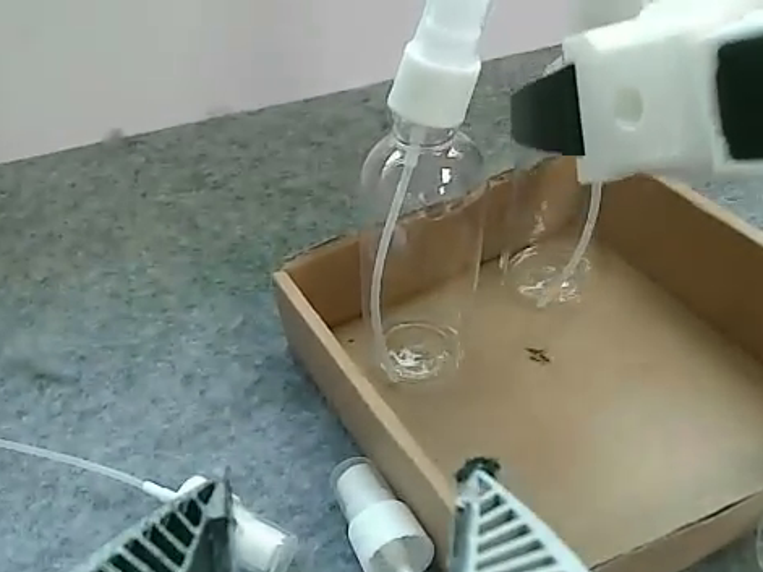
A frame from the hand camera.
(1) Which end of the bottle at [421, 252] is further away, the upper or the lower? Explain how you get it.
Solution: Ends: lower [413, 382]; upper [429, 112]
Axis, upper to lower (right, down, forward): x=0.00, y=0.76, z=0.65
Result: Lower.
